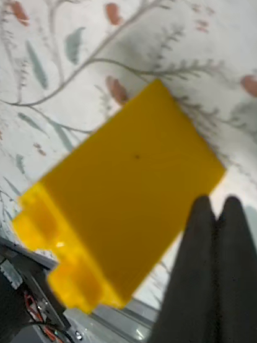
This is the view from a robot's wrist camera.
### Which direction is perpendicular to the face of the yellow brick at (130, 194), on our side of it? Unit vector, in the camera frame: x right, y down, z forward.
(0.33, -0.16, -0.93)

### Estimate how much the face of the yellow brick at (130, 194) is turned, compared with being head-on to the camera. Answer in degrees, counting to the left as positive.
-20

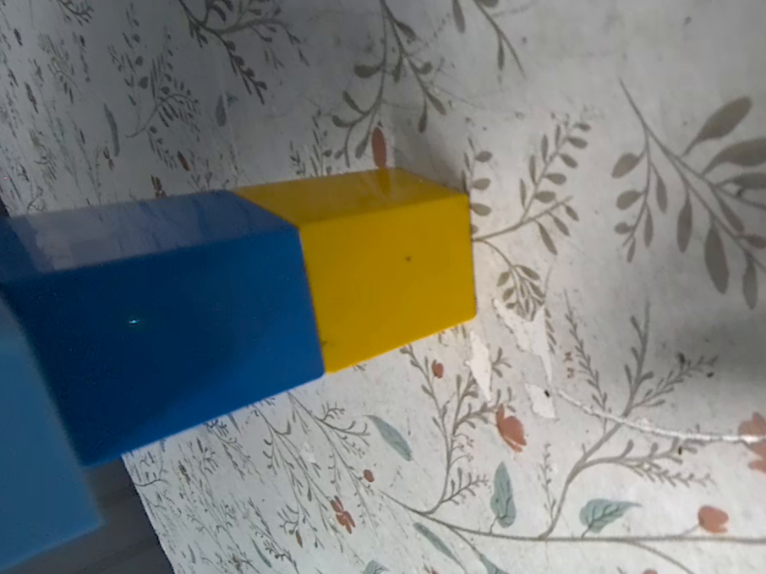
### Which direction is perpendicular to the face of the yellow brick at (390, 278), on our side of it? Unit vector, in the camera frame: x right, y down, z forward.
(0.46, 0.29, -0.84)

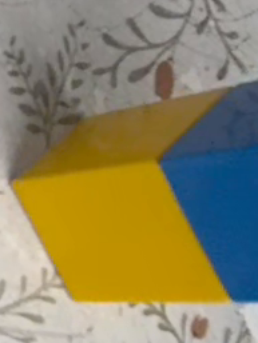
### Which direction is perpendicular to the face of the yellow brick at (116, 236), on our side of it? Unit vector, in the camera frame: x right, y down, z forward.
(-0.41, 0.52, -0.75)

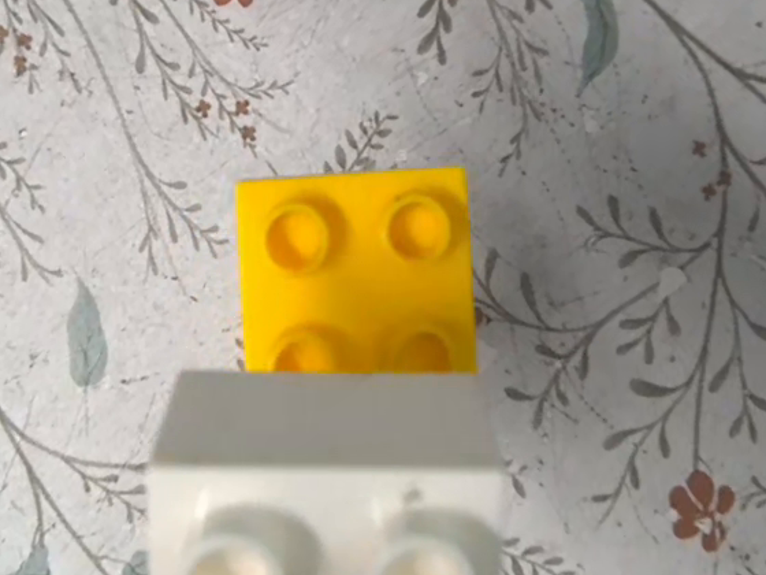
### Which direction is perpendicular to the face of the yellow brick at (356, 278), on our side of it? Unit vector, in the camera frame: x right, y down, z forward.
(0.03, 0.13, -0.99)

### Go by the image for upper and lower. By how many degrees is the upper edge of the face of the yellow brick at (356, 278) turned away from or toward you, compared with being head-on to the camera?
toward by 7 degrees

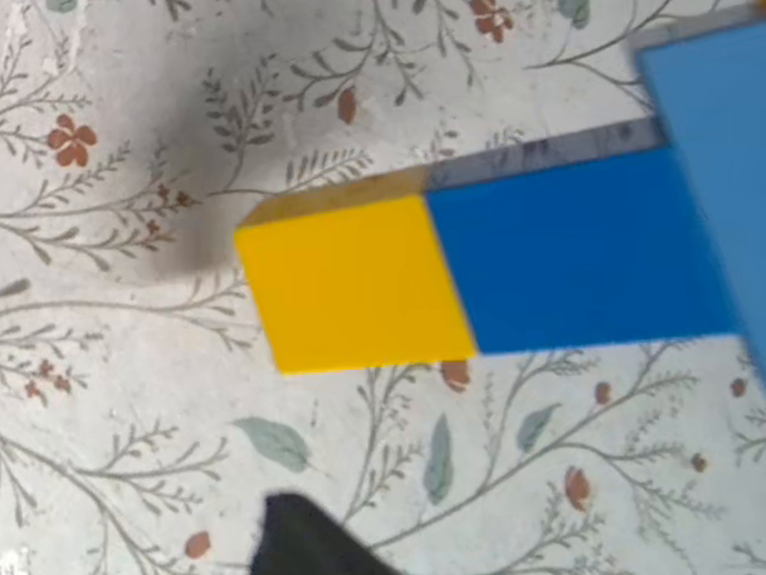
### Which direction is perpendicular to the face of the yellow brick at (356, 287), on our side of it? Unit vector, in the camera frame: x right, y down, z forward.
(-0.23, 0.31, -0.92)

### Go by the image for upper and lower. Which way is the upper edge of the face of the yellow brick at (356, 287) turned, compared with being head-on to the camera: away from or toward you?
toward

